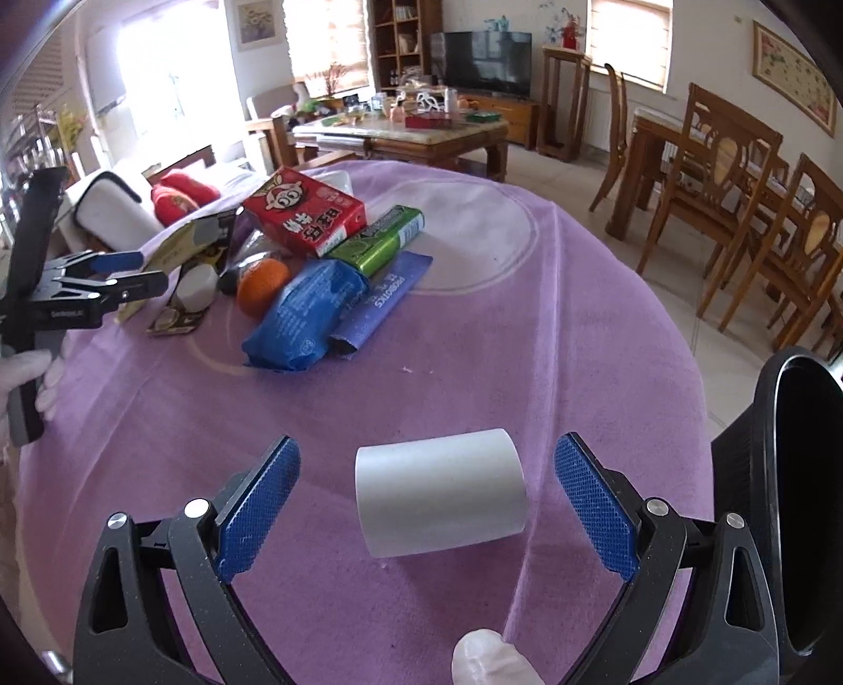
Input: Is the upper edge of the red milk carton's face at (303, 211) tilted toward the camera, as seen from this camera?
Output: no
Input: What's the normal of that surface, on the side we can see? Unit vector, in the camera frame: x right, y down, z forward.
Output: (0.10, -0.34, -0.94)
